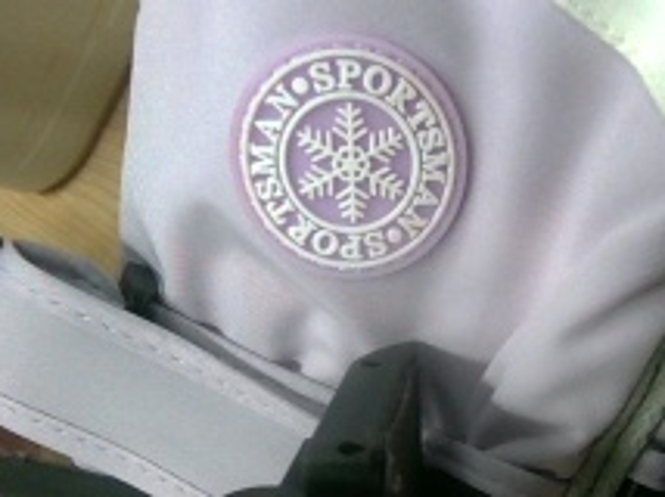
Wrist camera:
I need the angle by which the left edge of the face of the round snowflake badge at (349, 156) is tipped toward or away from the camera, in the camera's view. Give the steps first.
Normal (right, down, forward): [-0.38, 0.16, -0.91]
Result: 21 degrees away from the camera.
